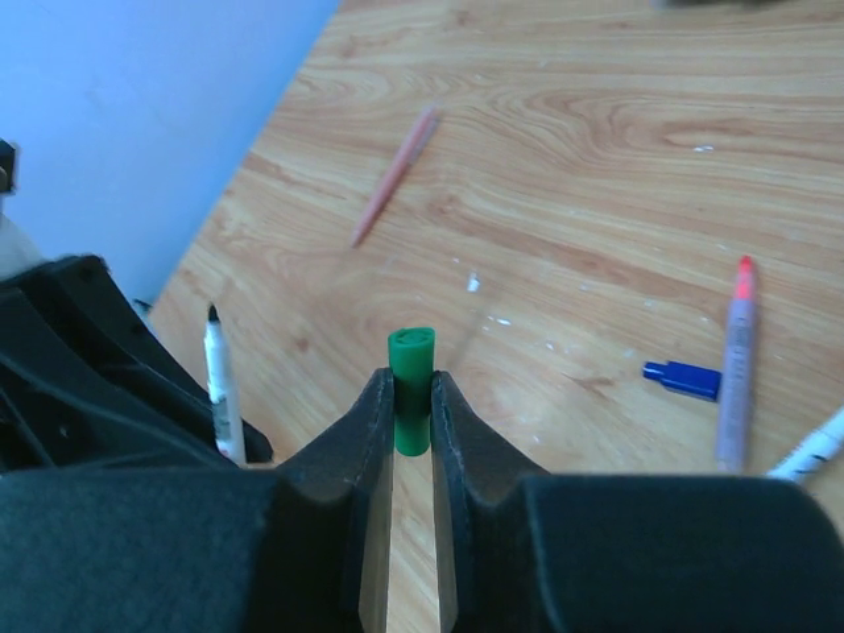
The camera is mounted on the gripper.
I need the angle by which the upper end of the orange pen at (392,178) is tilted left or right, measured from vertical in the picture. Right by 31°
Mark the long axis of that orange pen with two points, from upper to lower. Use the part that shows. (436,107) and (351,246)
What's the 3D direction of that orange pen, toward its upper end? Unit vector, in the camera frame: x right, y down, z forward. (0.52, -0.85, -0.01)
